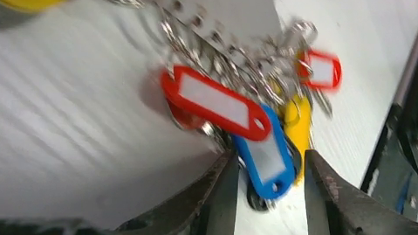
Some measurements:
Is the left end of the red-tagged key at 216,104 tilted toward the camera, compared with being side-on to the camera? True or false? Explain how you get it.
Ends: left 161,74; right 269,133
Axis, right to left (right, down, forward): x=-0.83, y=-0.45, z=-0.32
Result: True

